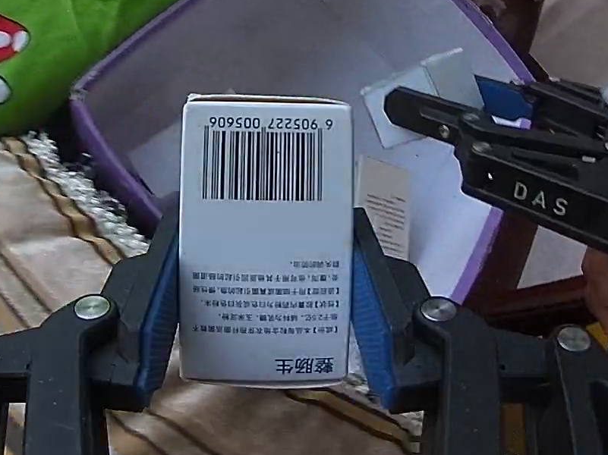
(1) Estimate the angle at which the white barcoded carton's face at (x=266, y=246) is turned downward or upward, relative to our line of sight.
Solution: Downward by 6 degrees.
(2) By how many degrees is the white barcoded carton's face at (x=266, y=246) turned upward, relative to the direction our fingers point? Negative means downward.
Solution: 28
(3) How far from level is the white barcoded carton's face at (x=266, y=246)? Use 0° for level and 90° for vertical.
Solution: 25 degrees.
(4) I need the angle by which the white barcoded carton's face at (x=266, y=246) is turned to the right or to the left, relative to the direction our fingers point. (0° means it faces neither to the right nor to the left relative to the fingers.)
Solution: 0 degrees.
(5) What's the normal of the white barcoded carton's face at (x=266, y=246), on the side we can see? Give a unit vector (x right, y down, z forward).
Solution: (0.10, 0.07, -0.99)
